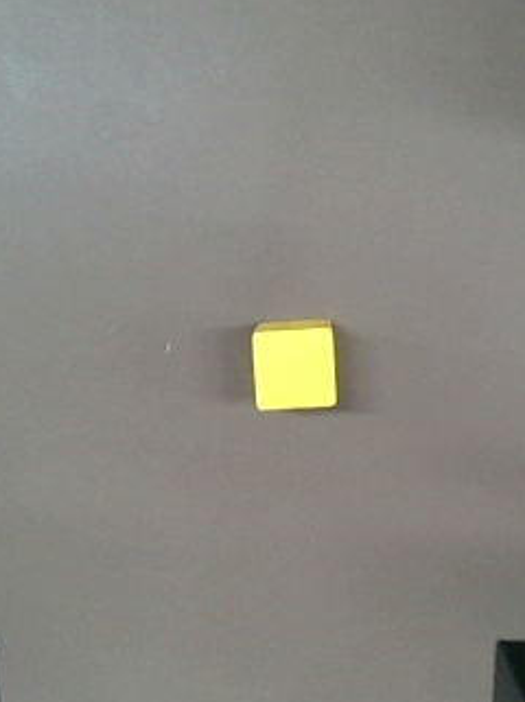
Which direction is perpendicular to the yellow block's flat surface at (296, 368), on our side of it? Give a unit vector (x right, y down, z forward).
(-0.08, 0.12, -0.99)
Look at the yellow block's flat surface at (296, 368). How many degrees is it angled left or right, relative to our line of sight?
2° left
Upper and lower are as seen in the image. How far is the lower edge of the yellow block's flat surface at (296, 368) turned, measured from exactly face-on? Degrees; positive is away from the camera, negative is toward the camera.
8
